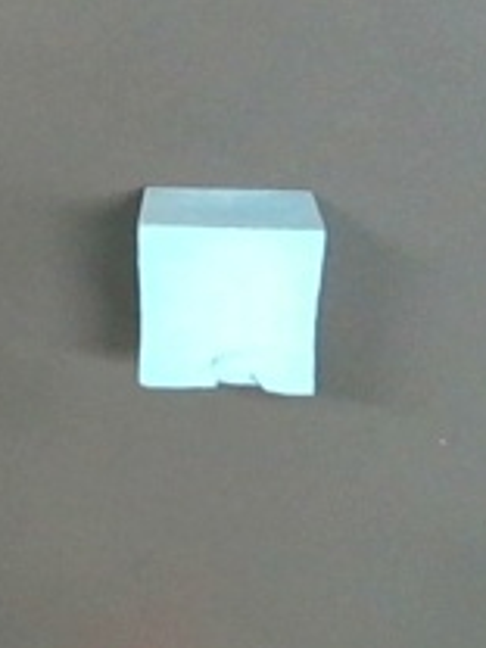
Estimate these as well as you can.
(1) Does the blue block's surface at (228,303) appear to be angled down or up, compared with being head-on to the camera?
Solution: Down.
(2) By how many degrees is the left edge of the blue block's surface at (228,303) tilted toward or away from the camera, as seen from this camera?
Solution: 0 deg.
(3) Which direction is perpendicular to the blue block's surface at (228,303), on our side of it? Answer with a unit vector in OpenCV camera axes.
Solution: x=0.01, y=0.23, z=-0.97
